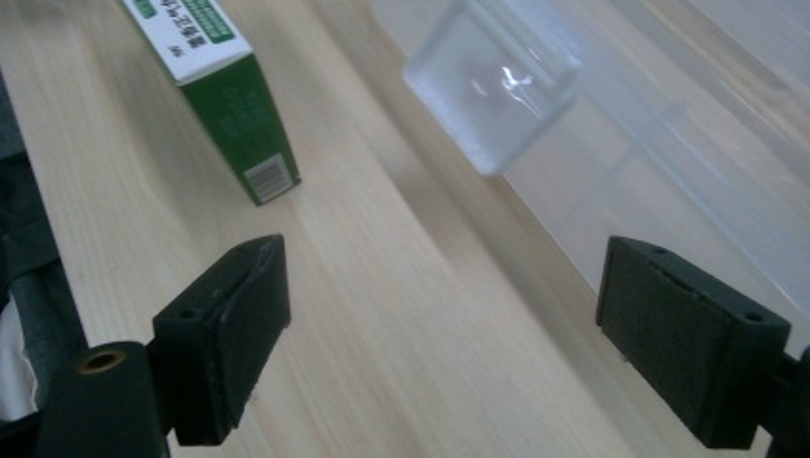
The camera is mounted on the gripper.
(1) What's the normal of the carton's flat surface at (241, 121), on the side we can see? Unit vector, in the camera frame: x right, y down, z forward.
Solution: (0.58, 0.78, -0.25)
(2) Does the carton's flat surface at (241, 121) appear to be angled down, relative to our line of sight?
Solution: yes
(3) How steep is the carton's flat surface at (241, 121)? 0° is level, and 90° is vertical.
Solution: 90°
